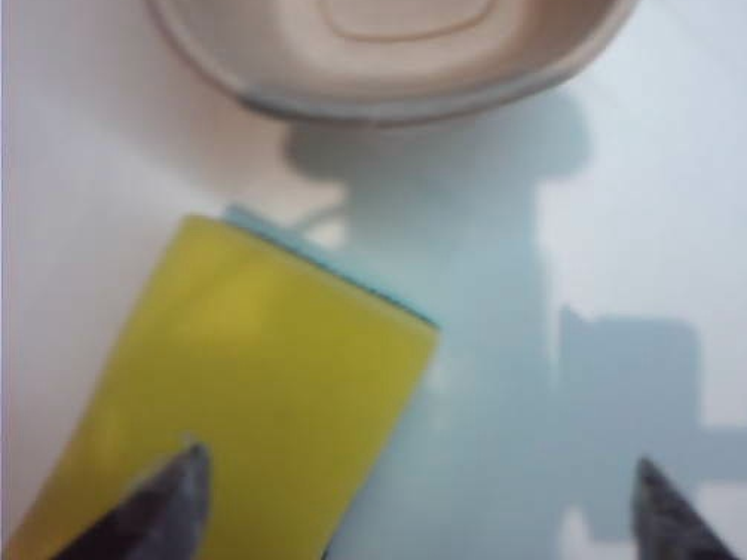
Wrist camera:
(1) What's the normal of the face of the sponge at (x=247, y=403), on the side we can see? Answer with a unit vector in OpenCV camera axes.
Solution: [-0.08, 0.02, -1.00]
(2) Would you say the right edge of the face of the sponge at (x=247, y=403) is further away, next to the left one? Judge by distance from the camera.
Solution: No
